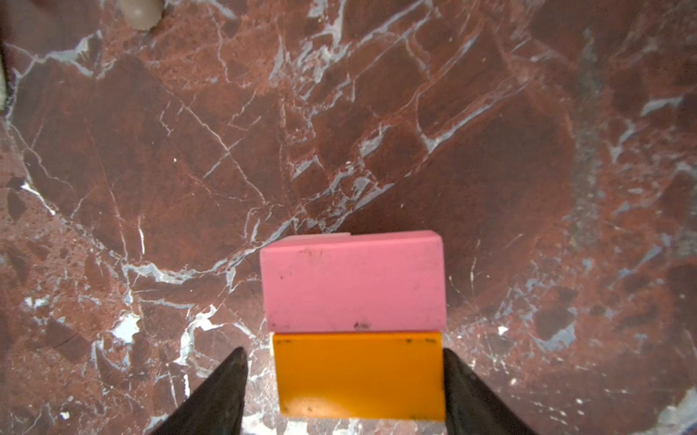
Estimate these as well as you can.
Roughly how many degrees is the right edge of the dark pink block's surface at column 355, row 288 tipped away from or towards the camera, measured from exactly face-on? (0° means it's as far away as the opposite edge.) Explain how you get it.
Normal (right, down, forward): x=-0.10, y=0.07, z=-0.99
Result: Towards the camera by 4°.
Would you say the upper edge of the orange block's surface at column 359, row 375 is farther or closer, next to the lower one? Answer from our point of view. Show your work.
Normal (right, down, forward): x=-0.09, y=0.10, z=-0.99
Result: Closer.
